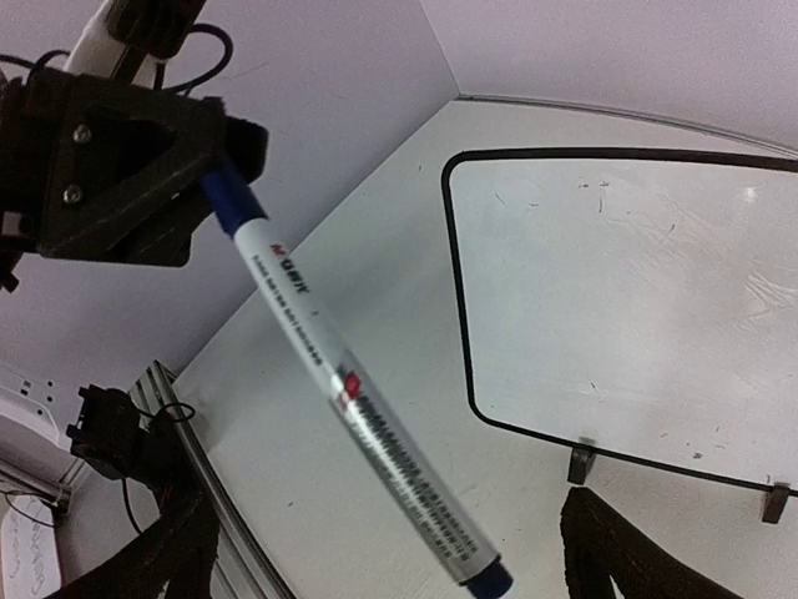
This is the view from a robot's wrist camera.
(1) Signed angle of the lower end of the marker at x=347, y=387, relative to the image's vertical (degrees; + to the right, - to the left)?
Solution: 34
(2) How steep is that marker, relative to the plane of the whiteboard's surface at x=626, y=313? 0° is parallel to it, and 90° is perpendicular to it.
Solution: 11 deg
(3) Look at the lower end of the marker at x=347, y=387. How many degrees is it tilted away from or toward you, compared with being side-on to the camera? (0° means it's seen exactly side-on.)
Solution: 13 deg toward me
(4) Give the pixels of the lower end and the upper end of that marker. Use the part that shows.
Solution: x=499, y=597 and x=212, y=166
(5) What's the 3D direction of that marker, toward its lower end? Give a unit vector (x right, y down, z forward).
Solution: (0.57, 0.78, -0.25)
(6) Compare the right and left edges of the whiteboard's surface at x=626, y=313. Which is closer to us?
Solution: The right edge
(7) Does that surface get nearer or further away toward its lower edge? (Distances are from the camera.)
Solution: Further away
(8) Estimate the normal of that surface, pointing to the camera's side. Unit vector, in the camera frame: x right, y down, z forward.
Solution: (-0.58, 0.44, -0.69)
